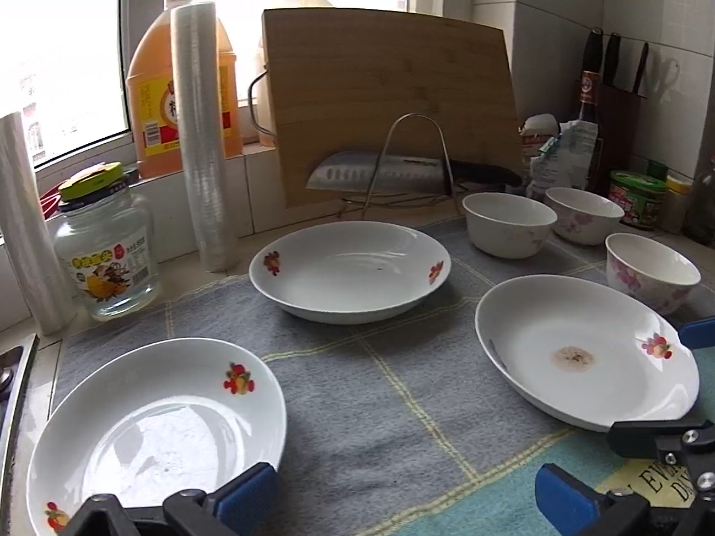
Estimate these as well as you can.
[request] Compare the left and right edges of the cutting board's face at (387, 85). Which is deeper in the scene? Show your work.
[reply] Normal (right, down, forward): [0.40, 0.10, -0.91]
Result: Right.
